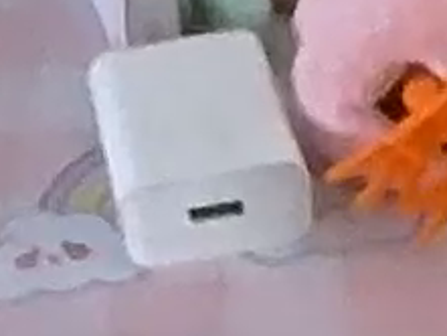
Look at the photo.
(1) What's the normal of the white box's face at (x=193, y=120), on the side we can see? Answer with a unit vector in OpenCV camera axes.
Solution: x=-0.10, y=-0.69, z=-0.72
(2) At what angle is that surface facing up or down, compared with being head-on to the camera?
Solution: Up by 45 degrees
